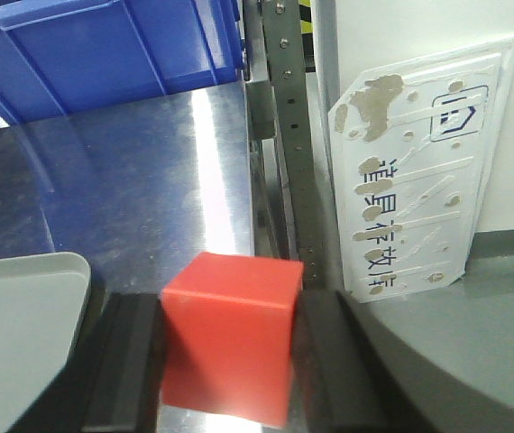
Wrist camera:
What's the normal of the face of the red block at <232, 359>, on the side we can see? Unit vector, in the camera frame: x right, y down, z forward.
[-0.15, 0.39, -0.91]

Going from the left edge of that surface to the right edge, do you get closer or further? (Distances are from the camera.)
Closer

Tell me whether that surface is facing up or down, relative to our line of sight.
Down

